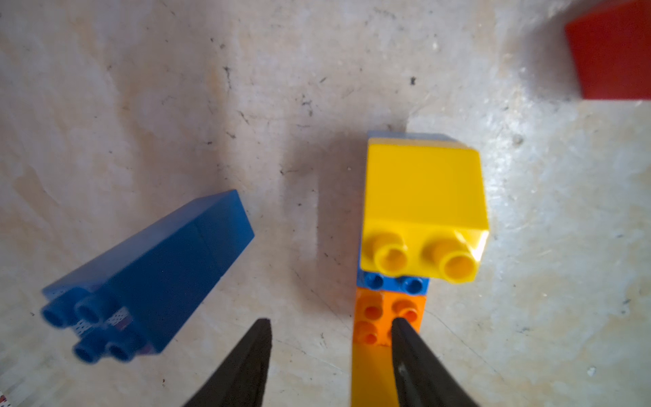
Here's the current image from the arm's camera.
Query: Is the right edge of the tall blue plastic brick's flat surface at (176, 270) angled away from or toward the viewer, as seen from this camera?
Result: away from the viewer
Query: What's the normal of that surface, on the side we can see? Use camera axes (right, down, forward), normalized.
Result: [0.95, -0.17, -0.25]
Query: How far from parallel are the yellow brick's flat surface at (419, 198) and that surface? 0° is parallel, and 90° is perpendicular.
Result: 76 deg
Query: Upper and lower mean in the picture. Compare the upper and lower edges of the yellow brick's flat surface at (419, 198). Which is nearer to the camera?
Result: the lower edge
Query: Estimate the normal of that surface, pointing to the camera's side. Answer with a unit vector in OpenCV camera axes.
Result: [-0.07, -0.43, -0.90]
